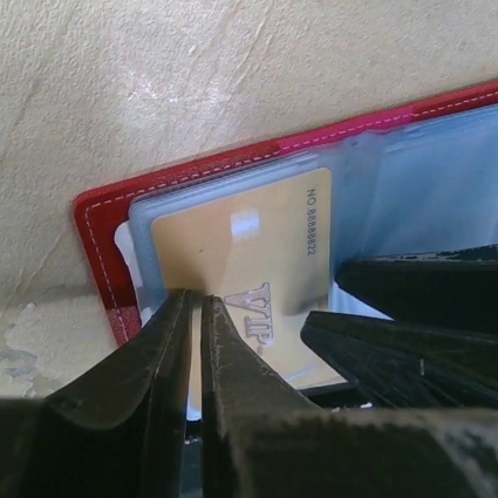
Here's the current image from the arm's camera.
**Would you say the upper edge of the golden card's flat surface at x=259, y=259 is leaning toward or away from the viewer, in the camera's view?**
toward the viewer

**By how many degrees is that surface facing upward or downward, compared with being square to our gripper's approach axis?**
15 degrees upward

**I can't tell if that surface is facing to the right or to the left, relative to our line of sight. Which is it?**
to the right

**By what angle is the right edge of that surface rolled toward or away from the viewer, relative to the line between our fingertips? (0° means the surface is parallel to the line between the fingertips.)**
20 degrees away from the viewer

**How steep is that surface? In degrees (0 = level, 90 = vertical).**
3 degrees

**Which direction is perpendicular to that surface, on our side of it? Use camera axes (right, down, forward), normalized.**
x=0.39, y=0.56, z=-0.74

